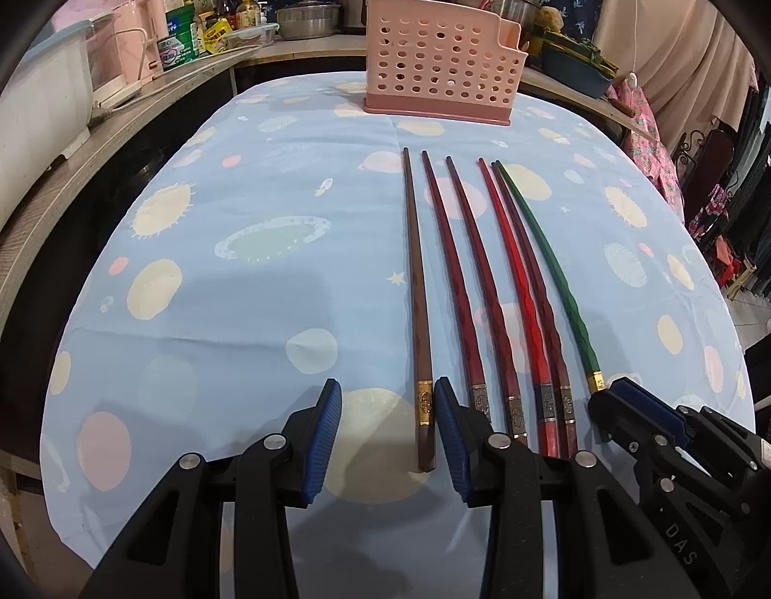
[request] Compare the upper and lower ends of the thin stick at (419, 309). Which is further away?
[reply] the upper end
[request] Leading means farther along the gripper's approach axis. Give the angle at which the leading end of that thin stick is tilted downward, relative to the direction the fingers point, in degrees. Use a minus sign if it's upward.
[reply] -44
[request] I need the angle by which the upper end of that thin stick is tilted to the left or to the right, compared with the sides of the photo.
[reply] 4° to the left
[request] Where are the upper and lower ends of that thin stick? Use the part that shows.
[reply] (405, 147) and (426, 471)
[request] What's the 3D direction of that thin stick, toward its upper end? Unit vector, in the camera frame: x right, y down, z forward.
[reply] (0.00, -0.84, 0.54)
